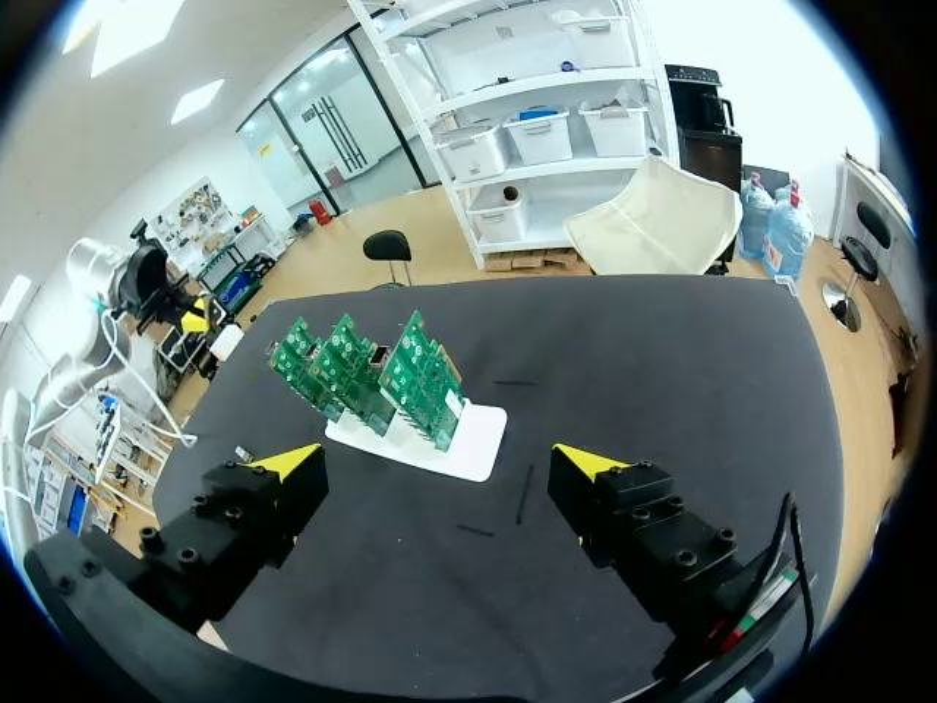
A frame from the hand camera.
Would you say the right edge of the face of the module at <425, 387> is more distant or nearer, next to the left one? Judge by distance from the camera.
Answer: more distant
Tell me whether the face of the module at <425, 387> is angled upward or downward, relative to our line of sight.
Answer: down
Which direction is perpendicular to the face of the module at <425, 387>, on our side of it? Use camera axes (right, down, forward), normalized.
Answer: x=0.90, y=0.07, z=-0.44
